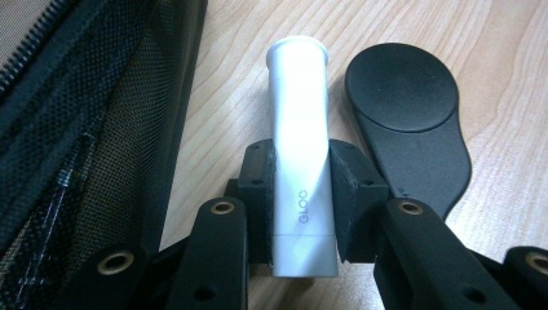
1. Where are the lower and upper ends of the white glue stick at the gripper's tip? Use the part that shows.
(305,277) and (298,36)
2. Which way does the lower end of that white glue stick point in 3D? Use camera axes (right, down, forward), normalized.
(0.00, 0.97, -0.23)
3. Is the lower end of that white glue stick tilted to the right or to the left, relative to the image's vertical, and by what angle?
2° to the right.
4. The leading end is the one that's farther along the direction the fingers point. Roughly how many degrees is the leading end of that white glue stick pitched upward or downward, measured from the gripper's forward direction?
59° upward.
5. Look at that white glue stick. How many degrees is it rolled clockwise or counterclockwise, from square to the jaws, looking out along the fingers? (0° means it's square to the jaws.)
0°.
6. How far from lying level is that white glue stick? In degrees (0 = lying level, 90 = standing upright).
13°.
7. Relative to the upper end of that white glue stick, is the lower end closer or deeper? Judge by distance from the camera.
Closer.
